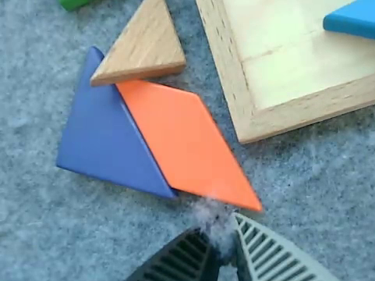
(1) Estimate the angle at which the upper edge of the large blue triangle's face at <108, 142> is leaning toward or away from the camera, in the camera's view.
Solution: away from the camera by 7°
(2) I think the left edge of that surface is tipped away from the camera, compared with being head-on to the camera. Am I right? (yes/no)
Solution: yes
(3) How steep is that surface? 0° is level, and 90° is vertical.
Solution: 1°
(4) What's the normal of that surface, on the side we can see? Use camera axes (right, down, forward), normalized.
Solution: x=-0.25, y=-0.13, z=-0.96
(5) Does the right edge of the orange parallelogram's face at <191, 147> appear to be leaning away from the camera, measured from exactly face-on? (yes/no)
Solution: no
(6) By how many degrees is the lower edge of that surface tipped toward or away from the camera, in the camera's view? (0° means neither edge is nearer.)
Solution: toward the camera by 7°
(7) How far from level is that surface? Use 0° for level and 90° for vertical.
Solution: 1°
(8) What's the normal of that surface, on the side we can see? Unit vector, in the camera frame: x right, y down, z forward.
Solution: x=-0.25, y=-0.13, z=-0.96
